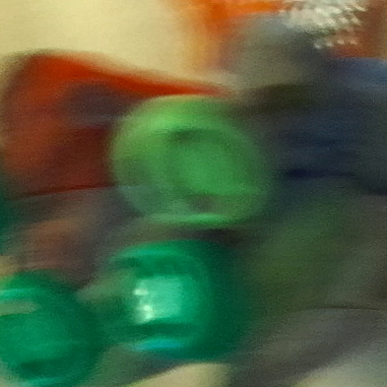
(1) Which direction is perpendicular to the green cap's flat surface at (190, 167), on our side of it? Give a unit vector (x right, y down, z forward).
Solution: [-0.30, 0.14, -0.94]
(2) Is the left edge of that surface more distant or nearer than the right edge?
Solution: more distant
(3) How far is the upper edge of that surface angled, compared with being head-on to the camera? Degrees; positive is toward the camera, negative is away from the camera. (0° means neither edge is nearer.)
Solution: 7
